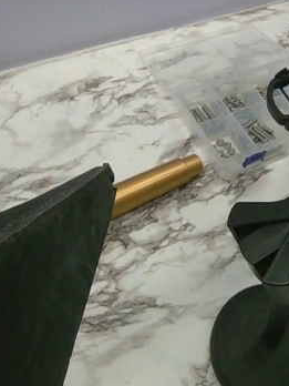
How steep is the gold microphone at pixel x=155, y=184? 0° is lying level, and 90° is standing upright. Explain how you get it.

Ends: left x=107, y=207; right x=201, y=162
Axis, right to left (right, down, forward): x=-0.88, y=0.42, z=-0.23
Up: x=-0.10, y=-0.57, z=-0.81
Result: 2 deg.

